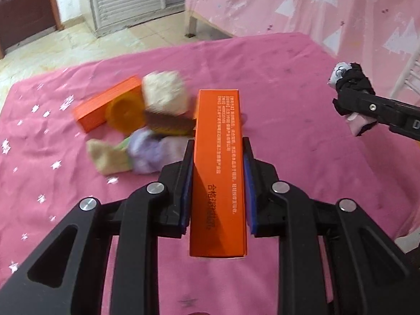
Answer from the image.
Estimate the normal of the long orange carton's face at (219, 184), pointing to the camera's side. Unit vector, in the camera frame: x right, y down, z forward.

x=-0.03, y=-0.45, z=-0.89

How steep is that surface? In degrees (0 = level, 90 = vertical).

7°

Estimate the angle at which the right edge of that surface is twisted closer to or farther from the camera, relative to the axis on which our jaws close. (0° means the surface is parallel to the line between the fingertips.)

1° closer

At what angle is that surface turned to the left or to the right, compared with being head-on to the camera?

0°

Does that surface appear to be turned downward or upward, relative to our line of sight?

up

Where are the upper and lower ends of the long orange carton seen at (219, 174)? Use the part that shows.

(218, 89) and (221, 258)

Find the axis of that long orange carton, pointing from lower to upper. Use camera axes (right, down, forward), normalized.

x=0.01, y=-0.89, z=0.45

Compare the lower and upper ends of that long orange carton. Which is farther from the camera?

upper

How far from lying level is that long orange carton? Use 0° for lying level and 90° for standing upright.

5°

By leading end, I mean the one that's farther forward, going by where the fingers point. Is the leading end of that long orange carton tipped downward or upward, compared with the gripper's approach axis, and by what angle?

31° up

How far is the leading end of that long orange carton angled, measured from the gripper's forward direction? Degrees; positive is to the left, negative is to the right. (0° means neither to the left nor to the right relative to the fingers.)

1

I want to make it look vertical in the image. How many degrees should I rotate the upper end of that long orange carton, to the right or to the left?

turn it 1° right

